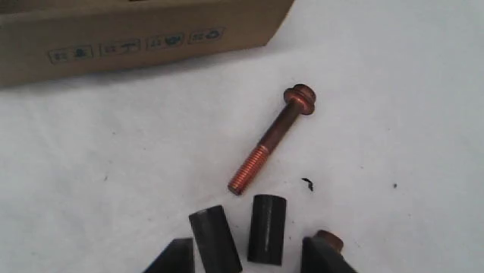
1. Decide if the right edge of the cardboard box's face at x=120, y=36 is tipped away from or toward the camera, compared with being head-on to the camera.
Away
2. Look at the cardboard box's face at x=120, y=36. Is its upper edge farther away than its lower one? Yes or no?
No
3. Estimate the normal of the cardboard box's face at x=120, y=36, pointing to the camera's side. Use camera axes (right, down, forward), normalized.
x=0.31, y=0.93, z=-0.20
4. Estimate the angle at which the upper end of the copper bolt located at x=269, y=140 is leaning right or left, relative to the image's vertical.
36° right
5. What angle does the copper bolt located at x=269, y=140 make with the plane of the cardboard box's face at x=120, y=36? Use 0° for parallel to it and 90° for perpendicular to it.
35°
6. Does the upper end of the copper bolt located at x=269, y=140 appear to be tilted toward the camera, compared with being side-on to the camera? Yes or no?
No
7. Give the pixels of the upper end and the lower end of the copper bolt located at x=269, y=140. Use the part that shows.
x=309, y=87 and x=231, y=192
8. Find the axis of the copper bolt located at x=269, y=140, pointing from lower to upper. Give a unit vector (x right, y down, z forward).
x=0.56, y=-0.72, z=0.40
